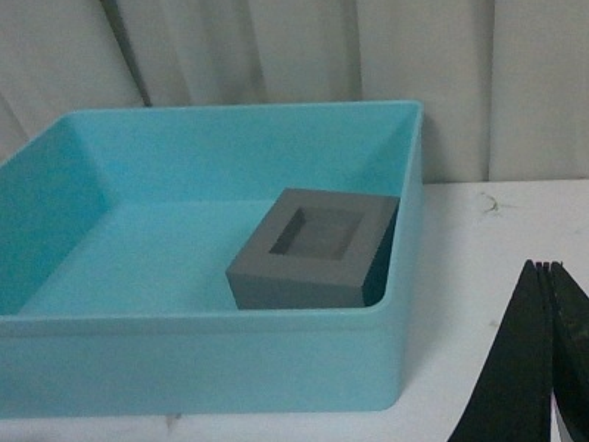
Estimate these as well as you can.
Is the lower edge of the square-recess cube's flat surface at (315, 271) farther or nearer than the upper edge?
nearer

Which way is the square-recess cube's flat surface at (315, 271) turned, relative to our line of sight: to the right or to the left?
to the left

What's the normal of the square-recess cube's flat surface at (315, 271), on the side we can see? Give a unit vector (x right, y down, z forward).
[-0.19, -0.77, -0.61]

